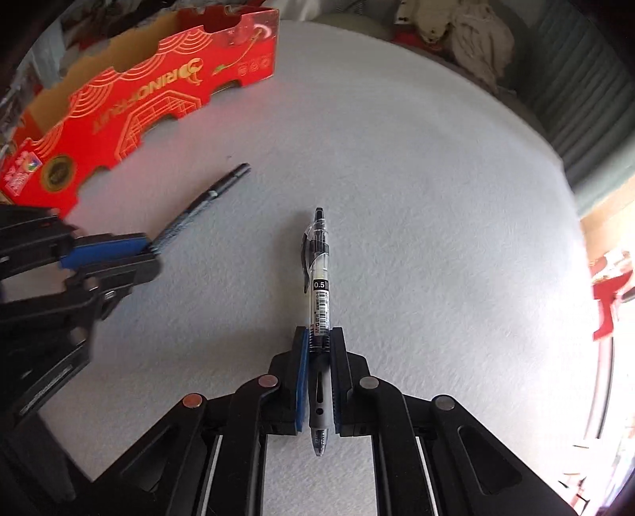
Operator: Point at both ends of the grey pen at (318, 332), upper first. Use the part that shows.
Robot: (314, 207) and (322, 456)
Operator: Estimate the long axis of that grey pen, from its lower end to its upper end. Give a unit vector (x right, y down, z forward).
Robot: x=-0.03, y=-0.86, z=0.51
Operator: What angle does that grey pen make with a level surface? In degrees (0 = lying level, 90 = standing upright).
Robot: 8°.
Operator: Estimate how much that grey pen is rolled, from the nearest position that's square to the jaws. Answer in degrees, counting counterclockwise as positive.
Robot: 2
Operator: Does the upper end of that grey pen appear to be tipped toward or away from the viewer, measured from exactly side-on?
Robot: Away.
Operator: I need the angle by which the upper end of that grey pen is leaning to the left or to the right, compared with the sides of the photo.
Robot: Left by 2°.
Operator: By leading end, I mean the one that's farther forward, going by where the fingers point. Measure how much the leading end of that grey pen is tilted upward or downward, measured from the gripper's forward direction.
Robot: Up by 48°.
